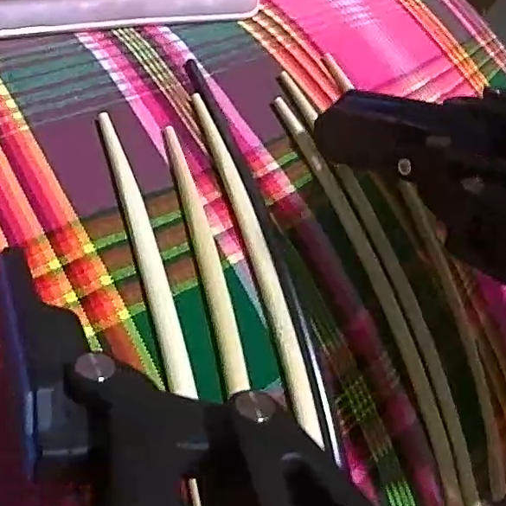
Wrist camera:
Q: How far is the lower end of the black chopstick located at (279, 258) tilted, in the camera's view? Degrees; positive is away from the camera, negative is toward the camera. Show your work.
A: Ends: lower (337, 467); upper (189, 58)
Axis, upper to lower (right, down, forward): (0.37, 0.90, -0.24)
Result: -15
